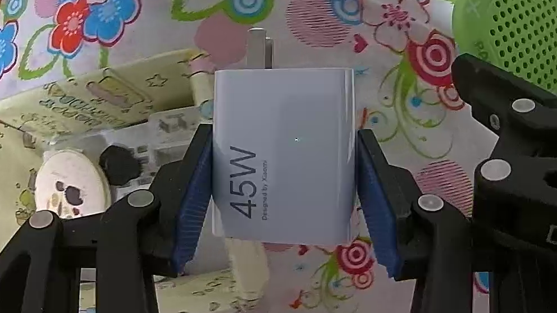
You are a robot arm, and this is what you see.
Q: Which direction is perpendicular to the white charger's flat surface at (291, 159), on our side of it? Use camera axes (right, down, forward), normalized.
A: (-0.18, 0.05, -0.98)
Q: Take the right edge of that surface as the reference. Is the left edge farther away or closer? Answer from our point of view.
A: farther away
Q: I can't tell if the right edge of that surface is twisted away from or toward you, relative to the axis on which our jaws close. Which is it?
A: toward
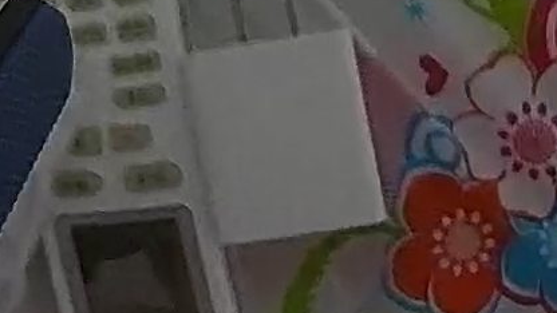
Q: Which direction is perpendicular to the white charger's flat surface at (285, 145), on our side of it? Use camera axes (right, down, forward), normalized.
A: (-0.17, 0.10, -0.98)
